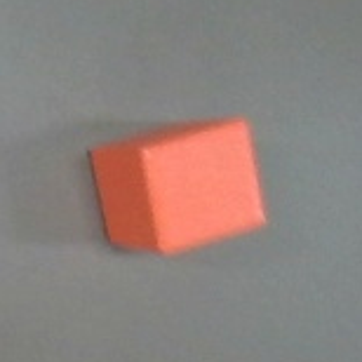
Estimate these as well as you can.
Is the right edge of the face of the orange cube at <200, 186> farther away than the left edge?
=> yes
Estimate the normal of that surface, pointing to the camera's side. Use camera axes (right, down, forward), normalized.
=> [0.50, 0.06, -0.86]
